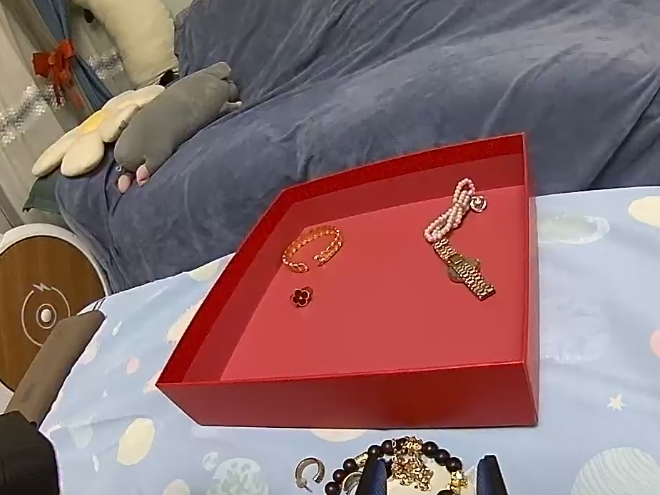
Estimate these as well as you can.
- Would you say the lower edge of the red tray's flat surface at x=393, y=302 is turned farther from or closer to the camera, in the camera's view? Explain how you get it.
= Normal (right, down, forward): x=-0.44, y=-0.76, z=-0.48
Result: Closer.
